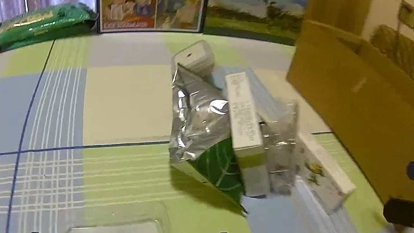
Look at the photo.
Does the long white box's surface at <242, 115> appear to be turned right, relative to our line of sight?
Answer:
no
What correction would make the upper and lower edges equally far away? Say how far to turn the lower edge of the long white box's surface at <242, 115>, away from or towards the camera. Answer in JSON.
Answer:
{"turn": "away", "degrees": 49}
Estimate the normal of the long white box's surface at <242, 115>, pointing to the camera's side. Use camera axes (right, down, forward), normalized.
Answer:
[-0.25, -0.74, -0.62]
